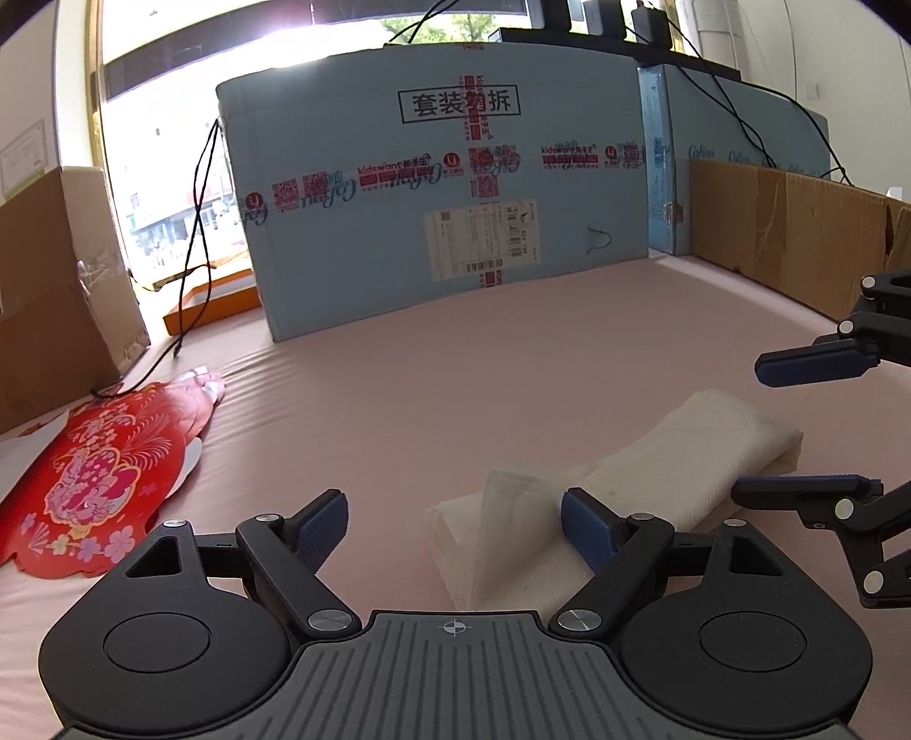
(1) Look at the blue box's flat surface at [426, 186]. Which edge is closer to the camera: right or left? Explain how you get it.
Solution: Normal (right, down, forward): x=0.31, y=0.38, z=-0.87
Result: The left edge.
